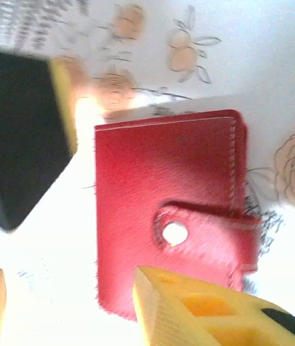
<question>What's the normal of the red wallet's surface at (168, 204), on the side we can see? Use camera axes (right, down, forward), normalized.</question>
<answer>(-0.41, 0.06, -0.91)</answer>
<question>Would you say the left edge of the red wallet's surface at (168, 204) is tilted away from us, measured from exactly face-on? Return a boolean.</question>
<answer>True</answer>
